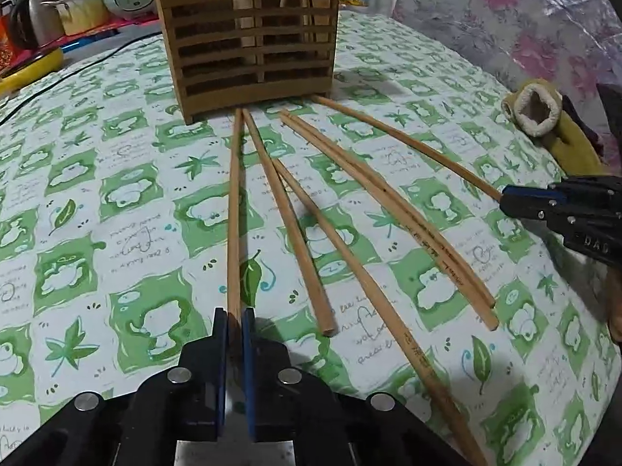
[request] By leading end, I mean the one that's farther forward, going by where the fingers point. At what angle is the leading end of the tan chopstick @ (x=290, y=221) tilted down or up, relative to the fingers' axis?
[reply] up by 37 degrees
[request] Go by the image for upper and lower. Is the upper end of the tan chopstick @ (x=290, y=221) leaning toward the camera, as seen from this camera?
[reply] no
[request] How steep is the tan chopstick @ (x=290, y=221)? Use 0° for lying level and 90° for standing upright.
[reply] 1 degree
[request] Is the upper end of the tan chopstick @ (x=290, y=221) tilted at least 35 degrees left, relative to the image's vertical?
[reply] no
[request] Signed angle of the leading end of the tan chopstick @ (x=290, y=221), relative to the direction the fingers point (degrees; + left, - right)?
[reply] 12
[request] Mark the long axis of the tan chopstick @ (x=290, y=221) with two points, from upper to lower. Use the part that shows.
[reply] (x=243, y=109) and (x=330, y=335)
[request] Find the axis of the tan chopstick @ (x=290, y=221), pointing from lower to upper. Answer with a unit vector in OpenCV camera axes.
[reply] x=-0.32, y=-0.76, z=0.56
